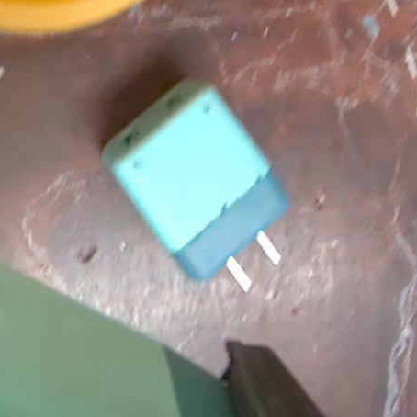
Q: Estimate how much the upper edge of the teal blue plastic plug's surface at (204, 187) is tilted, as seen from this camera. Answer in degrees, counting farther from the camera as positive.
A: -14
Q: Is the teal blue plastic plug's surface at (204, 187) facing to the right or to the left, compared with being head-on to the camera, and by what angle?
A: 20 degrees right
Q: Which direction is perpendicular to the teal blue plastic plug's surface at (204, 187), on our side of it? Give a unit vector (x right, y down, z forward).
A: (0.33, 0.25, -0.91)
